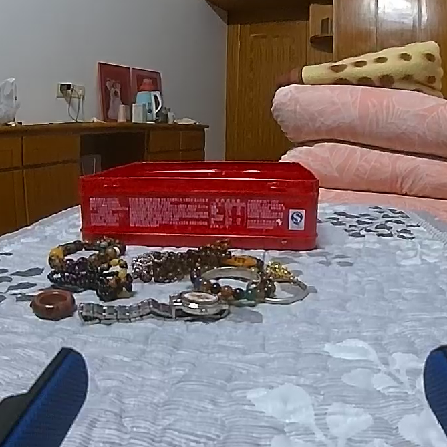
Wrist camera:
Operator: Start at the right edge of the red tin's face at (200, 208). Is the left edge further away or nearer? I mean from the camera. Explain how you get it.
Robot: Normal (right, down, forward): x=-0.09, y=0.21, z=-0.97
Result: further away
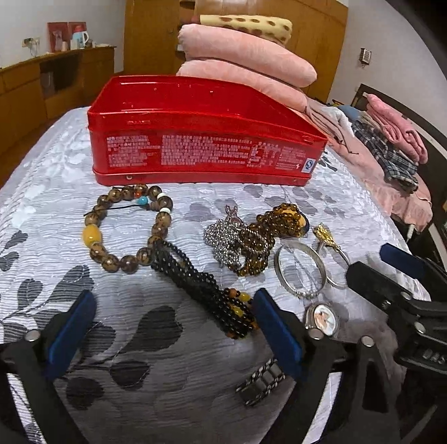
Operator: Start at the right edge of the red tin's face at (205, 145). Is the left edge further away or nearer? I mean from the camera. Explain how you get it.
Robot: Normal (right, down, forward): x=0.30, y=0.73, z=-0.61
Result: nearer
